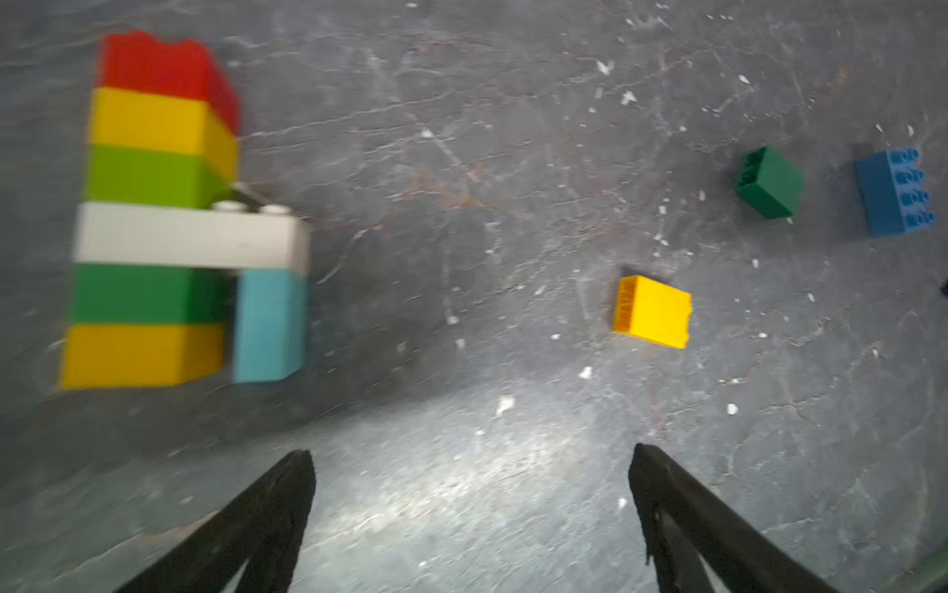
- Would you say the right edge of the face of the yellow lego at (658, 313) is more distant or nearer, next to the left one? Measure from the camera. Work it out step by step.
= Normal (right, down, forward): [0.28, -0.02, -0.96]
Result: More distant
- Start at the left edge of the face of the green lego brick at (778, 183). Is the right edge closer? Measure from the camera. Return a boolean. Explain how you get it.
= Normal (right, down, forward): [0.26, -0.02, -0.97]
Result: False
